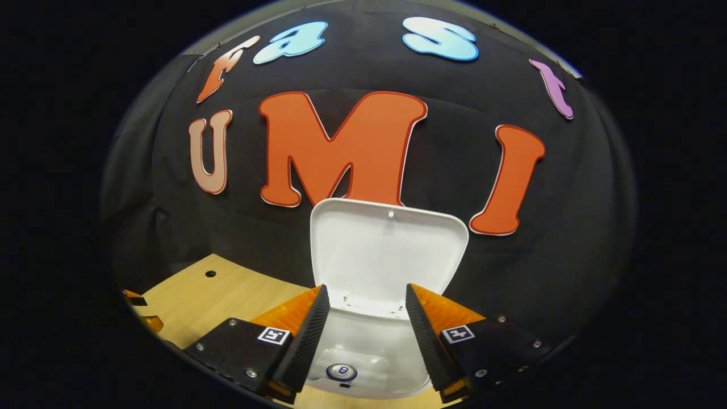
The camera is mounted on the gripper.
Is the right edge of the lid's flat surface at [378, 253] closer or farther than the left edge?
Closer.
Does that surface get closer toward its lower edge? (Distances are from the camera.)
Nope.
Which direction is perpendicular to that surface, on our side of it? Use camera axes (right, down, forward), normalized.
(-0.22, 0.31, -0.93)
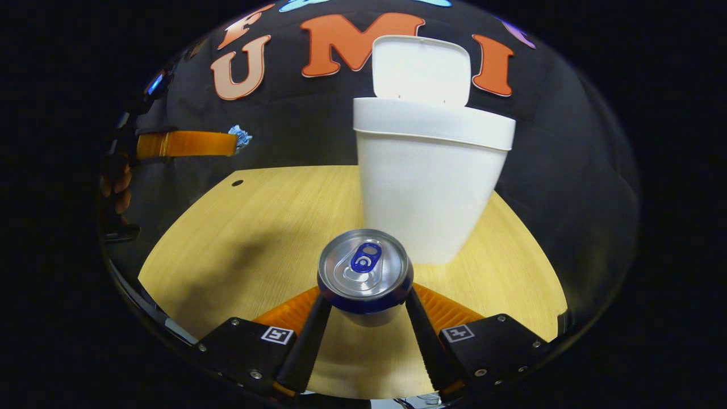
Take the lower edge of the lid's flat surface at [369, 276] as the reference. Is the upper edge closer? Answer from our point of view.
Nope.
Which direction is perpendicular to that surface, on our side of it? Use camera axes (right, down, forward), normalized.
(-0.08, -0.56, -0.82)
